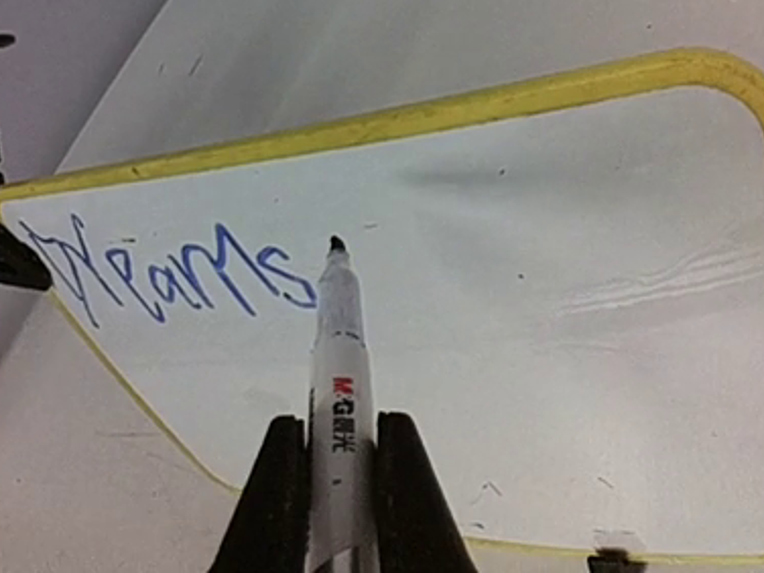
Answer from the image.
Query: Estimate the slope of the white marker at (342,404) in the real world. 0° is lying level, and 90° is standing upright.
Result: 26°
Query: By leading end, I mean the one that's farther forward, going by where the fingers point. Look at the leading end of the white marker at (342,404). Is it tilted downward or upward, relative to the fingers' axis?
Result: down
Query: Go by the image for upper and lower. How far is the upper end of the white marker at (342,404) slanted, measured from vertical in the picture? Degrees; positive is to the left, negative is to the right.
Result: 1
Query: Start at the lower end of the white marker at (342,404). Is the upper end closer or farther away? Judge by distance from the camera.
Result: farther away
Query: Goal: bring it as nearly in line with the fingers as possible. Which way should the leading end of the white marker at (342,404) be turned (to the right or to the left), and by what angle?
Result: turn it 1° right
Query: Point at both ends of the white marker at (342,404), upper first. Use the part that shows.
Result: (338,236) and (345,572)
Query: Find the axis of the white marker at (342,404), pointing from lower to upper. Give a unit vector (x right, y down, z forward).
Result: x=-0.07, y=-0.49, z=0.87
